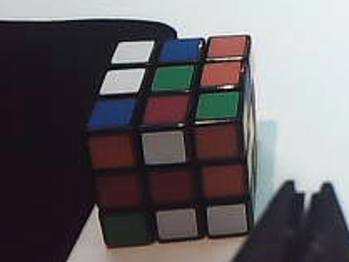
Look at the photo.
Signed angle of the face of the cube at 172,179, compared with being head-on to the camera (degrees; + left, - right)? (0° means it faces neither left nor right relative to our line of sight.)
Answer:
7
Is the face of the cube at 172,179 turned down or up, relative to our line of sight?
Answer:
down
